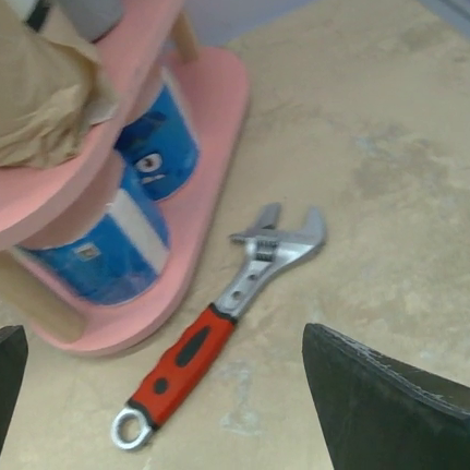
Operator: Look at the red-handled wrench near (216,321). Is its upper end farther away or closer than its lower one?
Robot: Farther away
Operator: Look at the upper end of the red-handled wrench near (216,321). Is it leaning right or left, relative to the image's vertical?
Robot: Right
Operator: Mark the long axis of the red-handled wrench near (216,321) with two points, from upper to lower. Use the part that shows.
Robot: (307,202) and (119,447)
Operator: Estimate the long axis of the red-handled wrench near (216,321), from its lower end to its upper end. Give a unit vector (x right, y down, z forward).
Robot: (0.59, -0.74, 0.33)
